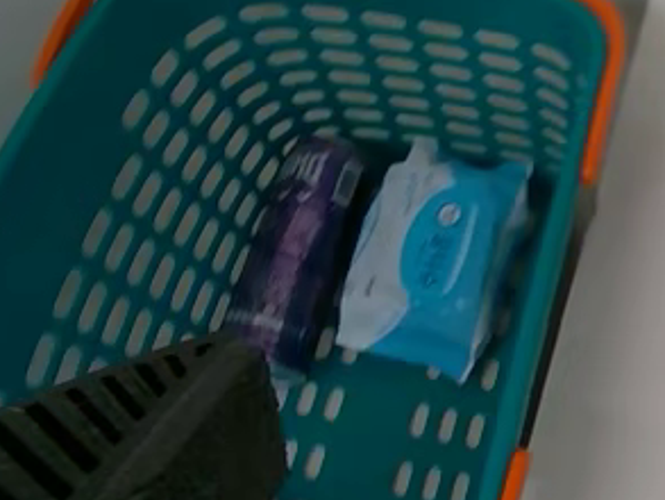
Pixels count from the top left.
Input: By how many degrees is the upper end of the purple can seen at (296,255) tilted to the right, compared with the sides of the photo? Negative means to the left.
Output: 16
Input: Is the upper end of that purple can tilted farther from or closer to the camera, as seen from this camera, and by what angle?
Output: 17 degrees farther from the camera
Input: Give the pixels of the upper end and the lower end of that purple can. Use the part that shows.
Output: (330,138) and (261,374)
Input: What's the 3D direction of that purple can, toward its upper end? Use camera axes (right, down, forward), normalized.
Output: (0.25, -0.92, 0.31)
